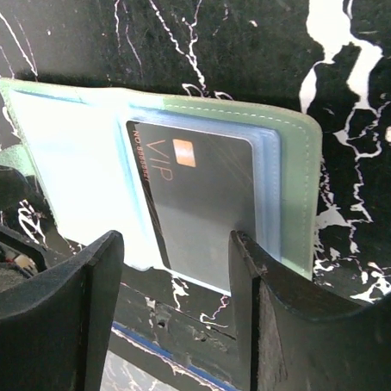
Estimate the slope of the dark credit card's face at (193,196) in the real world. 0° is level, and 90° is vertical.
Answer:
0°
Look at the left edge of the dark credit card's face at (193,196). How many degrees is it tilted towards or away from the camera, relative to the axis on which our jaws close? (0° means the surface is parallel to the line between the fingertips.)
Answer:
away from the camera by 32°
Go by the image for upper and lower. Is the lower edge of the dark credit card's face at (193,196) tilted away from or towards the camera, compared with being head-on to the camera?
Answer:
away from the camera
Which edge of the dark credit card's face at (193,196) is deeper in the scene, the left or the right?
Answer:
the left edge
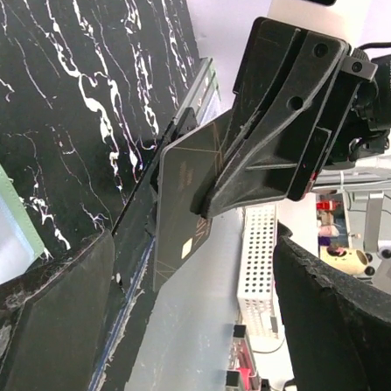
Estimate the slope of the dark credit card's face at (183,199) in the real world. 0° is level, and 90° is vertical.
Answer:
28°
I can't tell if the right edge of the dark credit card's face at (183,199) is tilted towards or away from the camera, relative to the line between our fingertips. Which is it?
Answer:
away from the camera
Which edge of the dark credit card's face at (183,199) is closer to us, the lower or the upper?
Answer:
the upper edge
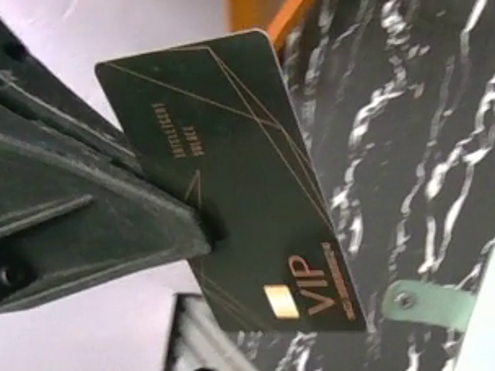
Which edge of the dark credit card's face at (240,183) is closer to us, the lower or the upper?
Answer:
the upper edge
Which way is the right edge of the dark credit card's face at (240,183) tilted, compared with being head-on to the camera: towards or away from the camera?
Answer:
towards the camera
